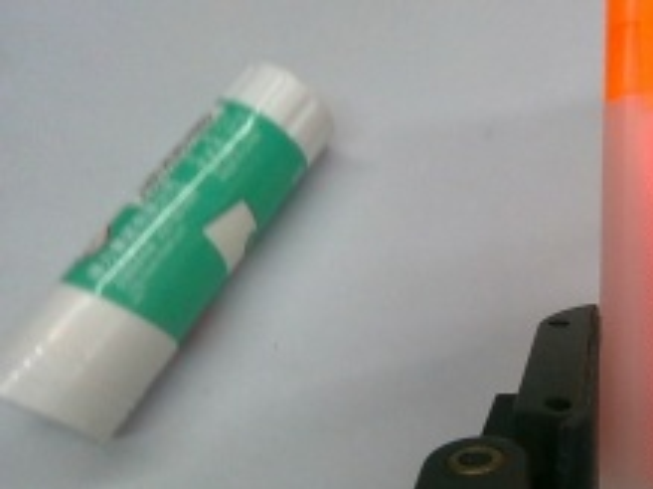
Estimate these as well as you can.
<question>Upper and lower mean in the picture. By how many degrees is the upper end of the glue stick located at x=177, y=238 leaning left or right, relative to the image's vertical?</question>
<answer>right by 37°</answer>
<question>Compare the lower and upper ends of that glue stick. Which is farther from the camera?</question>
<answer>upper</answer>
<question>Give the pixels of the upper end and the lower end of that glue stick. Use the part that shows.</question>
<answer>x=296, y=80 and x=41, y=417</answer>
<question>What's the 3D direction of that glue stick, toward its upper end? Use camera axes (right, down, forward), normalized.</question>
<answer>x=0.50, y=-0.81, z=0.32</answer>
